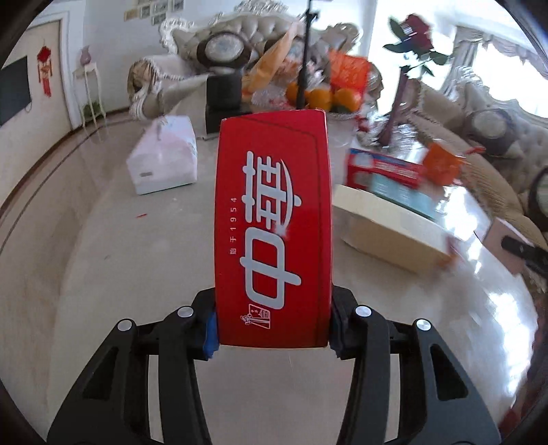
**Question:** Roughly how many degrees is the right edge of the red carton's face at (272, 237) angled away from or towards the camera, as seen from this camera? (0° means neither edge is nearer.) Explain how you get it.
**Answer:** Normal (right, down, forward): [-0.08, -0.05, -1.00]
Result: 5 deg towards the camera.

